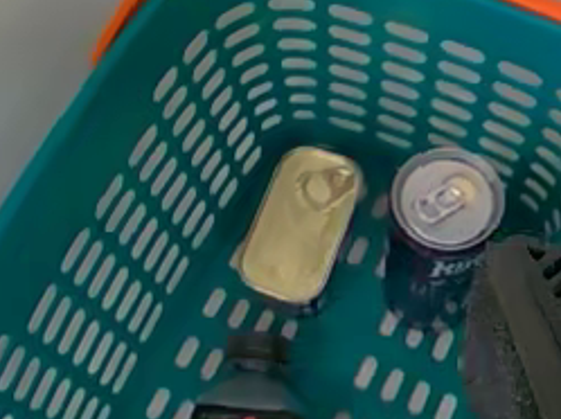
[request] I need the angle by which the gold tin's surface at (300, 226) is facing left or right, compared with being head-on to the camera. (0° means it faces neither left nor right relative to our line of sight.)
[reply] 3° left
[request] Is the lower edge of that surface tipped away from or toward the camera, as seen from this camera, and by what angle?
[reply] 22° toward
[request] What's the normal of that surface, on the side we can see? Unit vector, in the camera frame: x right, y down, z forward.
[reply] [-0.08, -0.39, -0.92]
